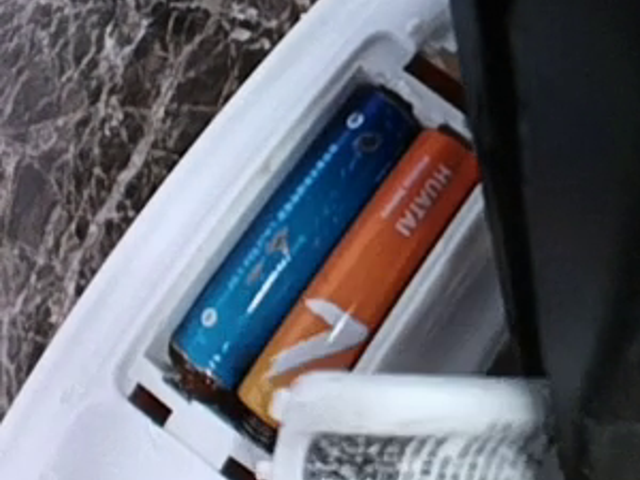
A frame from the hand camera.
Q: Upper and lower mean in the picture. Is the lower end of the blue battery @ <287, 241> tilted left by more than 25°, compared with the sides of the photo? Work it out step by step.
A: Ends: lower <188, 392>; upper <395, 96>
Result: yep
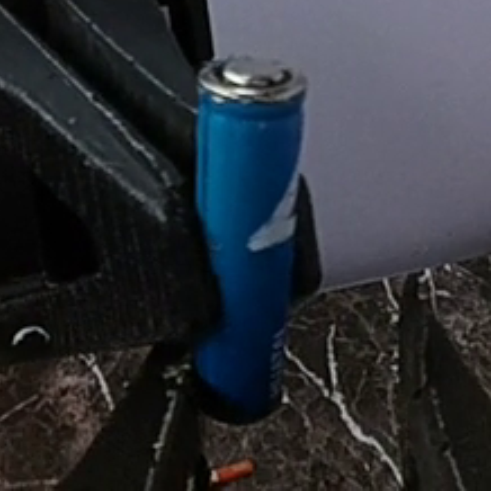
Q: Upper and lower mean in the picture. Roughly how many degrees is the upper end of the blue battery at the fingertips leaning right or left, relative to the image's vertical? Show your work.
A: Ends: upper <251, 57>; lower <247, 422>
Result: right by 1°
